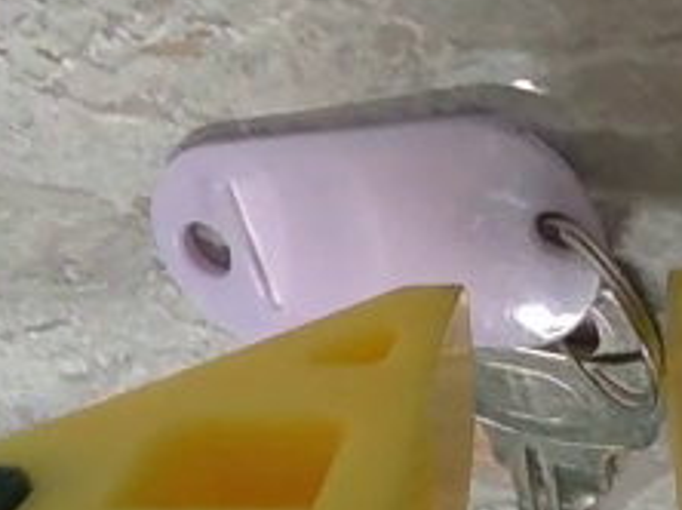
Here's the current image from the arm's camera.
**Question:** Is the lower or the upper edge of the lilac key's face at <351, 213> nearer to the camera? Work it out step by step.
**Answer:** Normal (right, down, forward): [-0.53, 0.42, -0.73]
Result: upper

